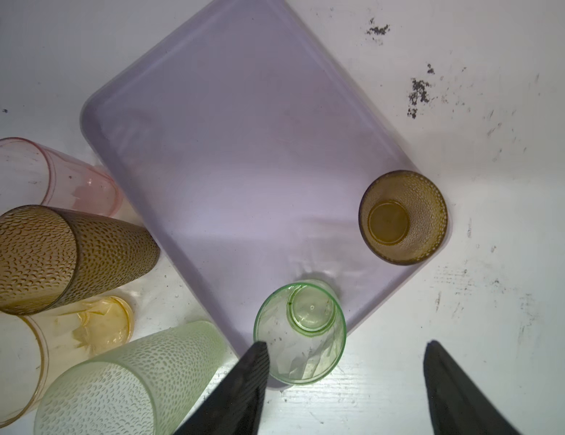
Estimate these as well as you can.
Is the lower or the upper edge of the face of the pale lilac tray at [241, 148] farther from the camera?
upper

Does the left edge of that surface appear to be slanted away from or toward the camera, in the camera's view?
away

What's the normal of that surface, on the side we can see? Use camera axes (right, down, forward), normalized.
[-0.26, -0.08, -0.96]

